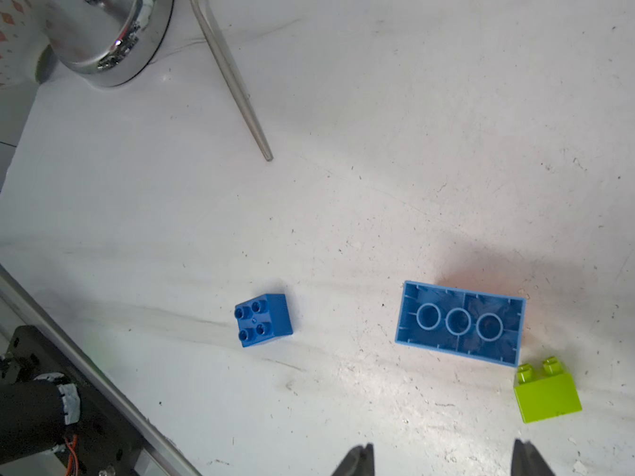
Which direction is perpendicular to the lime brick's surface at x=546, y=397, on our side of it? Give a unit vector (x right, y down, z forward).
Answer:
x=-0.55, y=-0.19, z=-0.81
